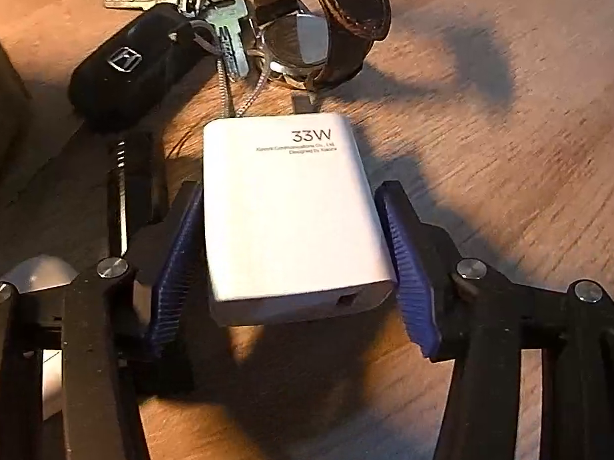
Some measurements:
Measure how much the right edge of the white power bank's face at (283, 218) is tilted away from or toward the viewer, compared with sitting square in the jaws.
4 deg away
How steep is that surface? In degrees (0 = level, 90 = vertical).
5 deg
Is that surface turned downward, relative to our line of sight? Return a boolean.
false
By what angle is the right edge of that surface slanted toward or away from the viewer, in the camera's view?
3 deg away
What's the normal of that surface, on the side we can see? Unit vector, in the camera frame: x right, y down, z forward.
x=0.10, y=-0.38, z=-0.92
